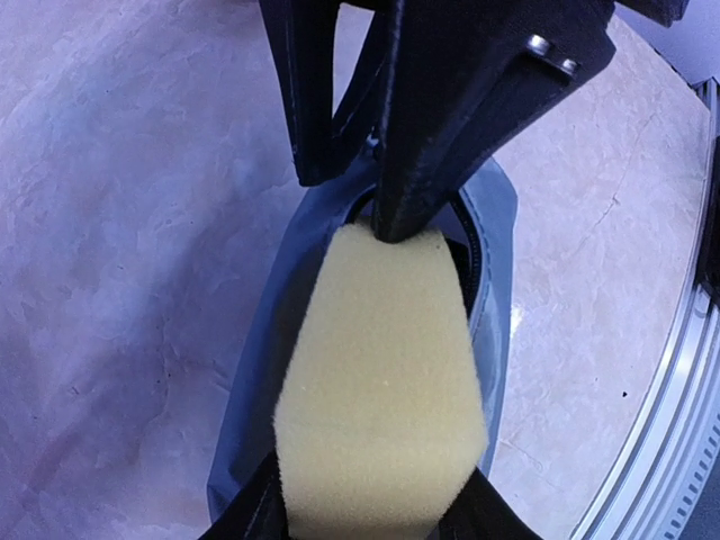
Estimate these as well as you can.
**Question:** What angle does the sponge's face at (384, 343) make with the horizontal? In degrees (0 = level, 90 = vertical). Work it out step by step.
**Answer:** Normal (right, down, forward): [0.10, -0.81, -0.58]
Up: [0.14, -0.20, -0.97]
Result: 42 degrees.

